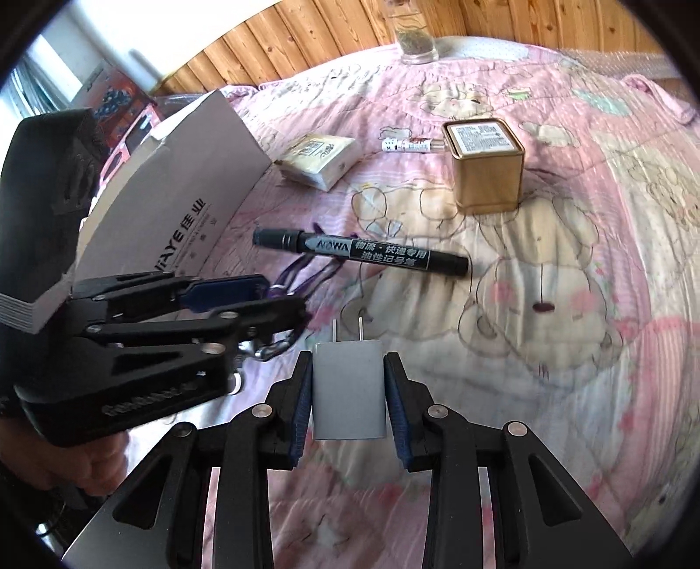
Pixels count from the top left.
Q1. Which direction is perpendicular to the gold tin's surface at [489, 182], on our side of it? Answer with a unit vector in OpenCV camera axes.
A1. [-0.05, 0.84, -0.54]

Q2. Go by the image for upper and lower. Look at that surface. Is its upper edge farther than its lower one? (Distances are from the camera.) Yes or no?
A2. No

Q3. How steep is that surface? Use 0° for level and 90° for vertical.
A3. 85°

